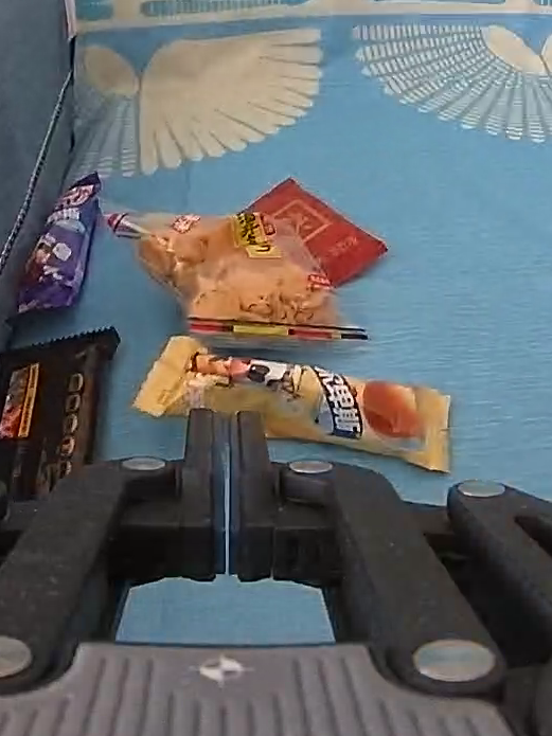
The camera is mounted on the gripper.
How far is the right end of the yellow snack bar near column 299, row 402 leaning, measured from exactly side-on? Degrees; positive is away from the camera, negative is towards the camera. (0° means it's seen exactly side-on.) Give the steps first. Ends: right column 457, row 435; left column 142, row 365
Axis, left to right (right, down, forward): x=0.97, y=0.23, z=0.05
Result: 5
